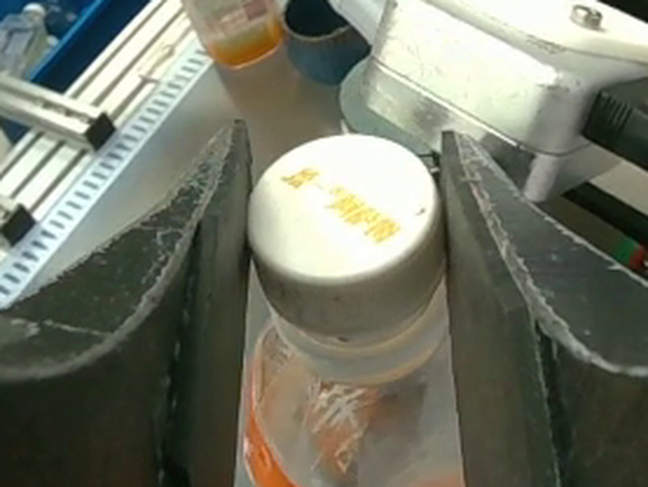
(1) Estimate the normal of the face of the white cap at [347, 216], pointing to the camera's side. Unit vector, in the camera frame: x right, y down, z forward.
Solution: x=-0.15, y=-0.58, z=-0.80
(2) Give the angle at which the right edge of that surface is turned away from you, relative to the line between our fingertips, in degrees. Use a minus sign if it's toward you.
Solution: -7
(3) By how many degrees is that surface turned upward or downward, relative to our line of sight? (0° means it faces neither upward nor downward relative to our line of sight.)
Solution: 38 degrees up
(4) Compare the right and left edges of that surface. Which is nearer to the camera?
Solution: Right
